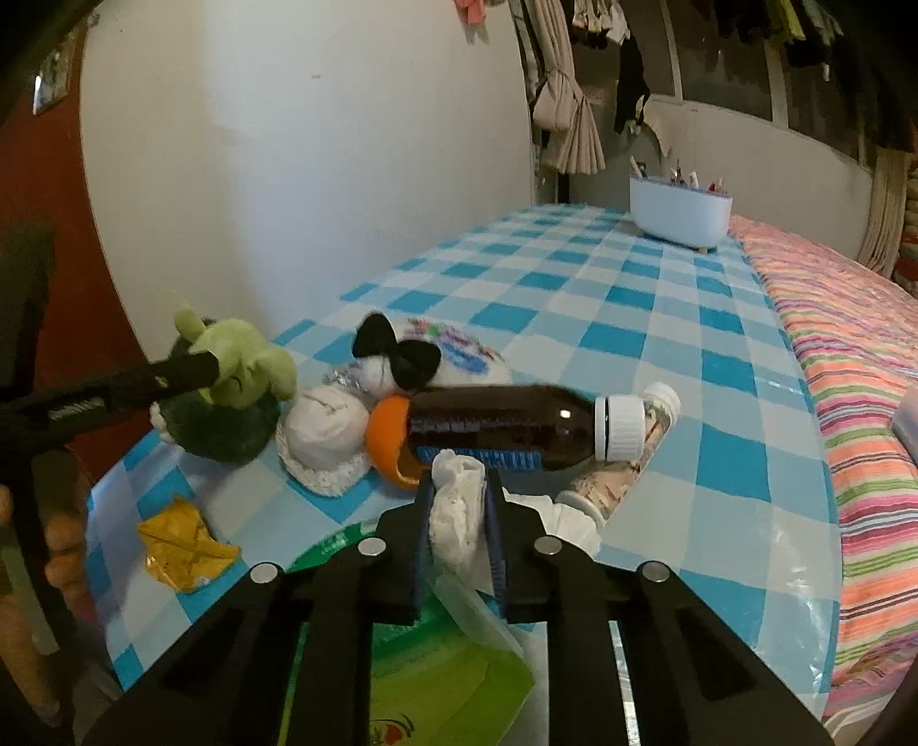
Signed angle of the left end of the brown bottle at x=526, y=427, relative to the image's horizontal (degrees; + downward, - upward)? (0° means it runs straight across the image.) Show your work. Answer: Ends: left x=407, y=414; right x=643, y=438
Result: -6
